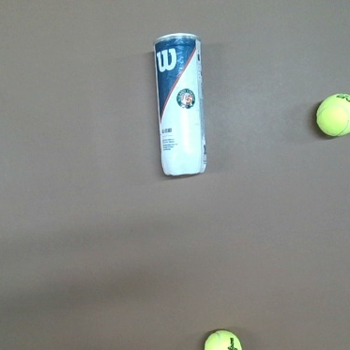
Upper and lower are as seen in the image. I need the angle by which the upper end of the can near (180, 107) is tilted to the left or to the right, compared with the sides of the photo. To the left by 5 degrees
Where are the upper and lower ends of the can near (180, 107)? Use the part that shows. (174, 33) and (185, 174)
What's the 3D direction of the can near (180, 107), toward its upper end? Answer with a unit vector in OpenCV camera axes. [-0.09, -0.99, -0.11]
